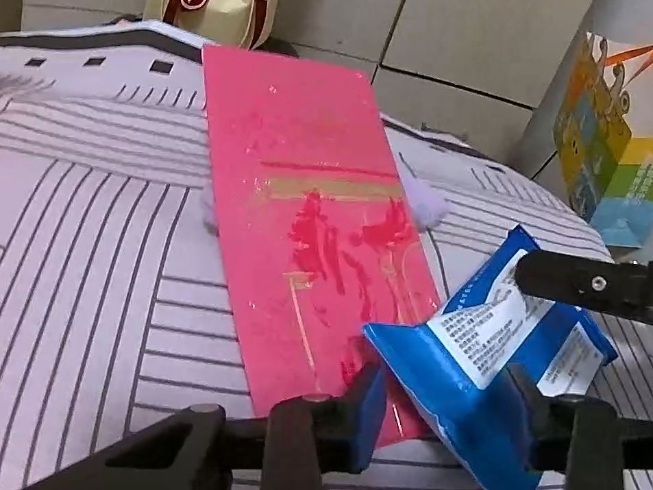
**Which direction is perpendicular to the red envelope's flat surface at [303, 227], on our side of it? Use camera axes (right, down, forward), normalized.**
(0.41, -0.45, -0.79)

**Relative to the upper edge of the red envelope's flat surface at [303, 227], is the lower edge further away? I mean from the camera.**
no

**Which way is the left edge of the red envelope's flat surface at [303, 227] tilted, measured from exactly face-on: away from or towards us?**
towards us

